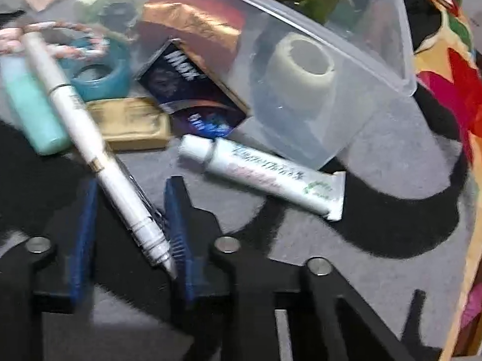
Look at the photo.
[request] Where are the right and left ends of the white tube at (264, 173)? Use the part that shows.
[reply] (347, 204) and (180, 141)
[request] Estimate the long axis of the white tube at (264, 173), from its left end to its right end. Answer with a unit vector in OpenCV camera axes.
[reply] (0.89, 0.34, 0.30)
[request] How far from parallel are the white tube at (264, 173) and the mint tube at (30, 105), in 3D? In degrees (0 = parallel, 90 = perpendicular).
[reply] 37°
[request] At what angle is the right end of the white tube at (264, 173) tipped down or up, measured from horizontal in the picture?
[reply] 21° down
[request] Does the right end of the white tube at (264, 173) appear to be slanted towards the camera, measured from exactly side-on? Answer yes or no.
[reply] no
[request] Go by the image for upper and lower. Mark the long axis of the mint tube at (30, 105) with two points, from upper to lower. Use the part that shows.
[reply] (6, 53) and (56, 155)
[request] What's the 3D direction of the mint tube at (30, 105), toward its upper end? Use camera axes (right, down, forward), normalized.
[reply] (-0.61, -0.79, 0.04)
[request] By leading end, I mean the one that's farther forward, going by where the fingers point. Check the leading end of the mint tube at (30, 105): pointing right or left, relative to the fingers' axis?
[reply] left
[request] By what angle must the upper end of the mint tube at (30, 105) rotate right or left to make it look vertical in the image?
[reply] turn it 26° right
